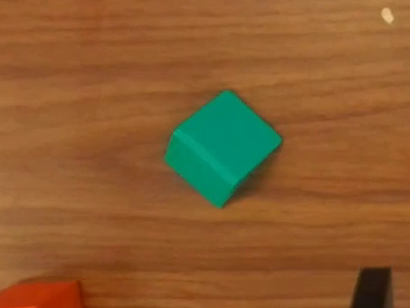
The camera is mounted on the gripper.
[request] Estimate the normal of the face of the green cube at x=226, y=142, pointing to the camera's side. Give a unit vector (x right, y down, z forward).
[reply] [0.15, -0.36, -0.92]
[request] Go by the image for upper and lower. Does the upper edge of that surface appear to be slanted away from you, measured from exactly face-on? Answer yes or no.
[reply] yes
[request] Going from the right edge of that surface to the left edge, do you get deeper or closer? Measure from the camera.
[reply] closer
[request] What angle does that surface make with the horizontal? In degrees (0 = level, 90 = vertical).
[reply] 44 degrees
